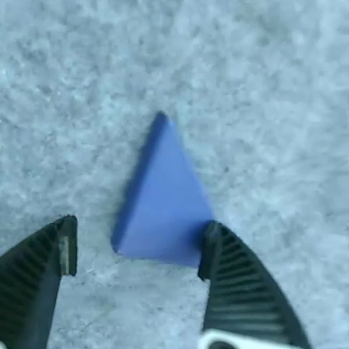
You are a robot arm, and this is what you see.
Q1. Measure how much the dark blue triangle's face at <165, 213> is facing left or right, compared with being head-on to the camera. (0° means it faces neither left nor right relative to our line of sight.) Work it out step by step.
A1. Normal (right, down, forward): x=0.29, y=0.40, z=-0.87
Result: 18° right

